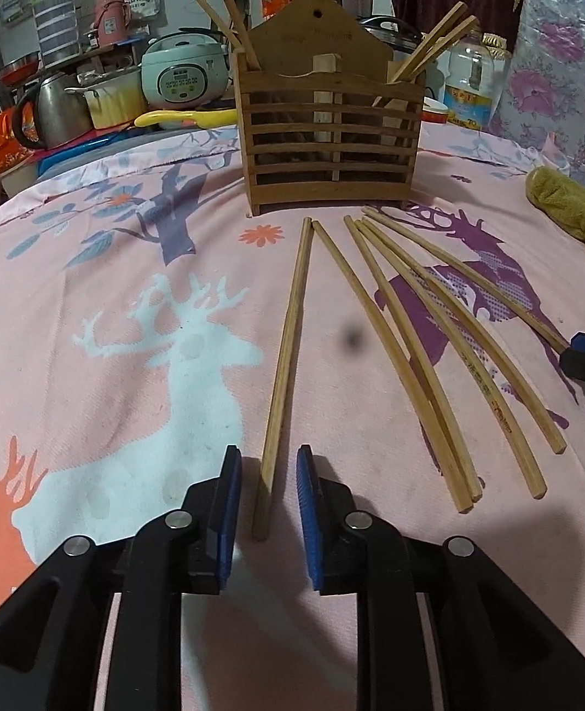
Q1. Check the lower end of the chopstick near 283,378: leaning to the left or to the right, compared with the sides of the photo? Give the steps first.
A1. Ends: lower 254,539; upper 309,217
Result: to the left

